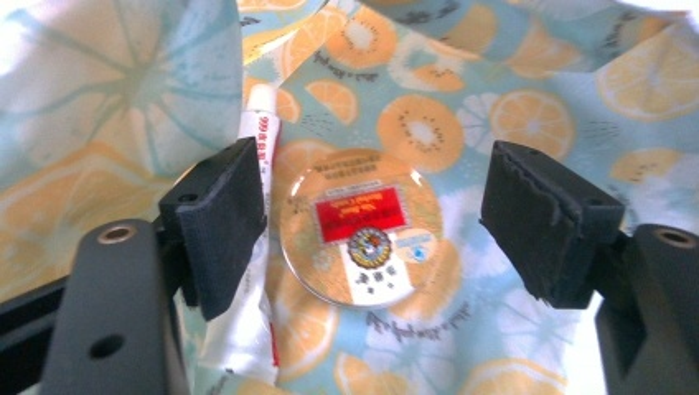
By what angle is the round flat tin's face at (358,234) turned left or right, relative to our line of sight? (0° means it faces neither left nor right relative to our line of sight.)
6° right
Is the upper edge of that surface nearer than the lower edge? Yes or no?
no
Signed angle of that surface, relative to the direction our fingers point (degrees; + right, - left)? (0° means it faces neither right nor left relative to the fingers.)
6
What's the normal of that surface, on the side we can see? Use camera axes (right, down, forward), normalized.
x=0.08, y=-0.34, z=-0.94
